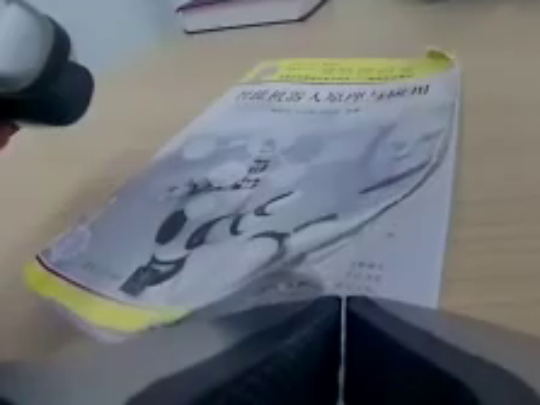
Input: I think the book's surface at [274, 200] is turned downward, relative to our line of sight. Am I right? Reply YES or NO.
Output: NO
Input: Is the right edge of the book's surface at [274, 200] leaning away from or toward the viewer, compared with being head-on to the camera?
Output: toward the viewer
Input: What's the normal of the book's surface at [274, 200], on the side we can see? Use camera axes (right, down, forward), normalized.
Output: (-0.25, -0.71, -0.66)
